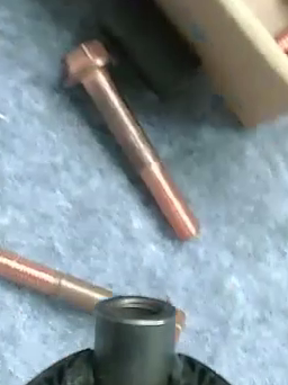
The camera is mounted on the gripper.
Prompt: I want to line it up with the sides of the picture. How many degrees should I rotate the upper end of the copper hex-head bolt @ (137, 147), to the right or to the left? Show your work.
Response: Ends: upper (75, 47); lower (192, 237)
Result: turn it right by 32°

